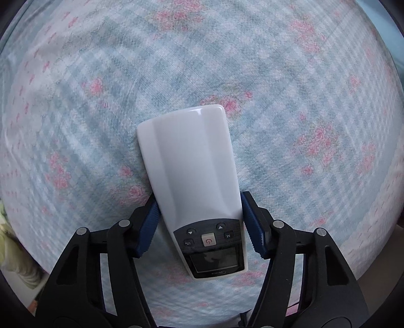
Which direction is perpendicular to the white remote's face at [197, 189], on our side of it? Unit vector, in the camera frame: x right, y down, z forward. (0.00, 0.21, -0.98)
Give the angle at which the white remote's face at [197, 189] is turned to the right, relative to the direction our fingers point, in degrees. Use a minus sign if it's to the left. 0
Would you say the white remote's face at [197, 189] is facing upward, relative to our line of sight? no
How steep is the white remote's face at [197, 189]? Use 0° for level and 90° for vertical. 2 degrees
